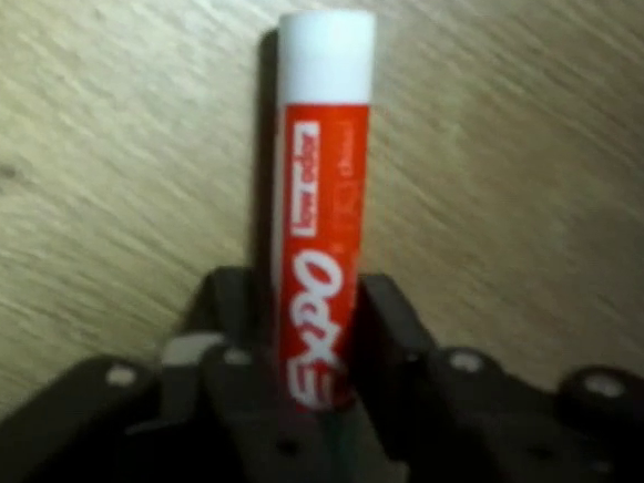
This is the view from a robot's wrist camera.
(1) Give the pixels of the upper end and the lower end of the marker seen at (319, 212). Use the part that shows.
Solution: (333, 10) and (305, 409)
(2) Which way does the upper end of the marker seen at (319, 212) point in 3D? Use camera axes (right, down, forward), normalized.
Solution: [0.07, -0.99, -0.12]
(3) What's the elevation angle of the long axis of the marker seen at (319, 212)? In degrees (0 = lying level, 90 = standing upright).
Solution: 1 degree
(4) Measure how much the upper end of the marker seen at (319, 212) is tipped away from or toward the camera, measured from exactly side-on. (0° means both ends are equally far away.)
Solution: Toward by 5 degrees
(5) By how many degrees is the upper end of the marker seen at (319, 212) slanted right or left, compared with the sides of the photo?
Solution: Right by 4 degrees
